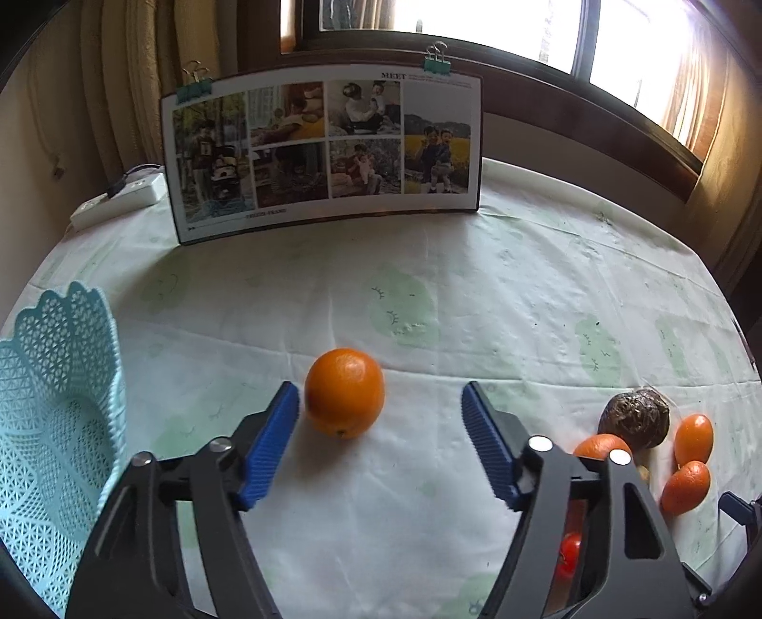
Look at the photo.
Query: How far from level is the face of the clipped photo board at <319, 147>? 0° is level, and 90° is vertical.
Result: 72 deg
